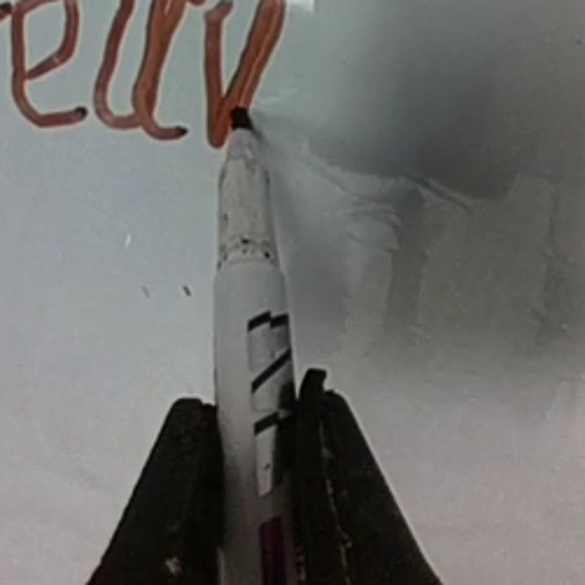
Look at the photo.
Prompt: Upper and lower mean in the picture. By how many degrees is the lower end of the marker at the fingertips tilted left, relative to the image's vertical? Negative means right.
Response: -2

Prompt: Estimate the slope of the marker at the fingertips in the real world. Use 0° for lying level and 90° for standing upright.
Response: 26 degrees.

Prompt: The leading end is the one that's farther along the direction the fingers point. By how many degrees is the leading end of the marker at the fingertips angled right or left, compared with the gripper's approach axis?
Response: 2 degrees left.

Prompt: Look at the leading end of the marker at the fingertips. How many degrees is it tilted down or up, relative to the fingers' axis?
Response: 0 degrees.

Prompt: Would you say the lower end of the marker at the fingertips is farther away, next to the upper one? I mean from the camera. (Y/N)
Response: N

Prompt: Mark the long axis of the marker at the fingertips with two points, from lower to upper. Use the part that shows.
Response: (x=262, y=584) and (x=244, y=110)

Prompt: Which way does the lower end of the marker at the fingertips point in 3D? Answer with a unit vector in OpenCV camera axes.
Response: [0.07, 0.71, -0.70]

